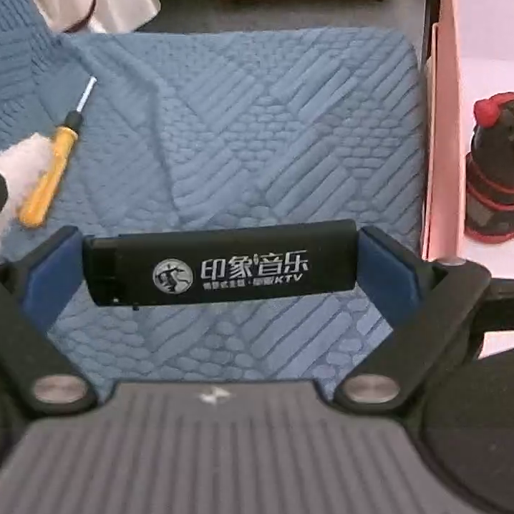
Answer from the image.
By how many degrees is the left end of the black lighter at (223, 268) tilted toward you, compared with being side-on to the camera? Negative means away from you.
1
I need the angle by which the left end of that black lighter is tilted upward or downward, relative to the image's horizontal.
4 deg down
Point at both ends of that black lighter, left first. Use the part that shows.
(83, 275) and (362, 254)
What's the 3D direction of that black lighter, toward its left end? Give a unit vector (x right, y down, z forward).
x=-0.99, y=0.09, z=-0.07
